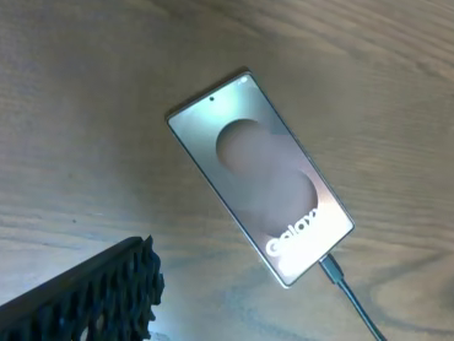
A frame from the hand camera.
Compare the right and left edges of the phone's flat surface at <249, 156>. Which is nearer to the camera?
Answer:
Left
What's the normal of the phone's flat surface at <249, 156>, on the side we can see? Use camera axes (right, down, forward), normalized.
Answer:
[0.14, 0.00, -0.99]
